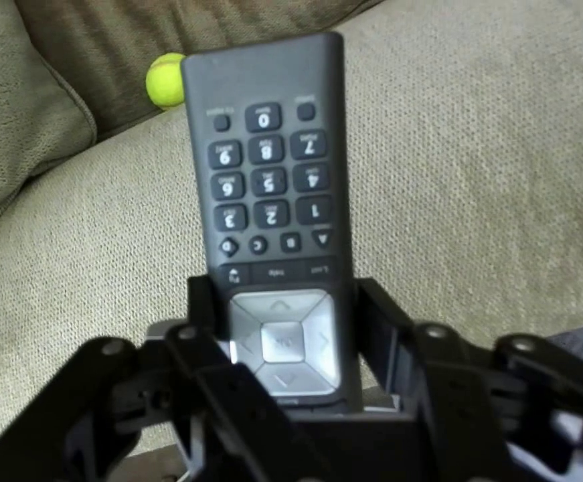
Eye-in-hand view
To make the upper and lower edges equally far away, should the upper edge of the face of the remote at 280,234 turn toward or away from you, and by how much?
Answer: Turn it 5 degrees away from me.
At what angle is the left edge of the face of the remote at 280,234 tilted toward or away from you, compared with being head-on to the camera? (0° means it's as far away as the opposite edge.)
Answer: 1 degree away from me.
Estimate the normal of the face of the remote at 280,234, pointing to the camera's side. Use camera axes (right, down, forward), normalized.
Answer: (0.00, 0.10, -0.99)
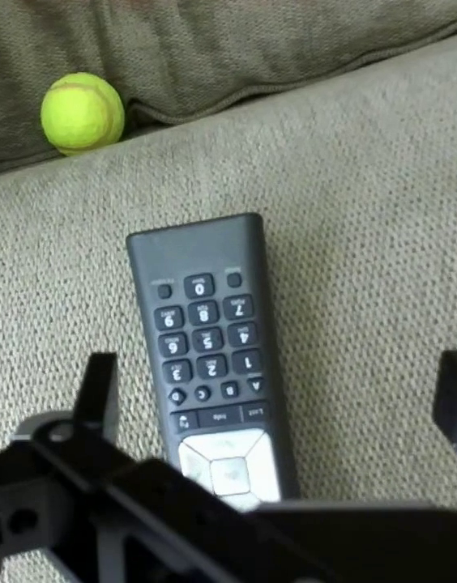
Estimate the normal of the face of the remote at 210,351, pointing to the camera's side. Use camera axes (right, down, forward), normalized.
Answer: (-0.01, -0.01, -1.00)
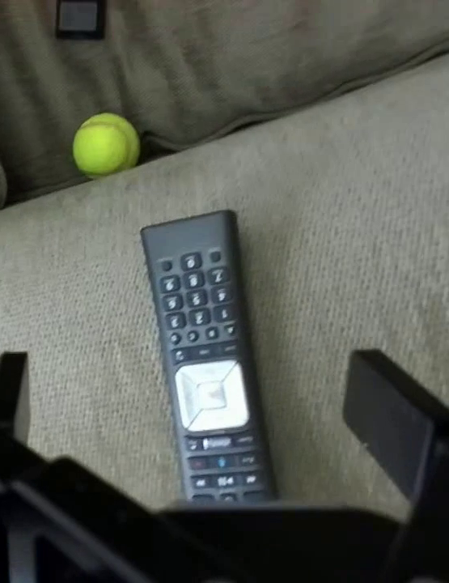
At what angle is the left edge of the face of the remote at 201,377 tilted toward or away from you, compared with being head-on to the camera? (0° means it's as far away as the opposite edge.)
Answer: 6 degrees away from me.
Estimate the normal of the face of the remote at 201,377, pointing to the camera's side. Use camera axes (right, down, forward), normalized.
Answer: (-0.07, -0.04, -1.00)
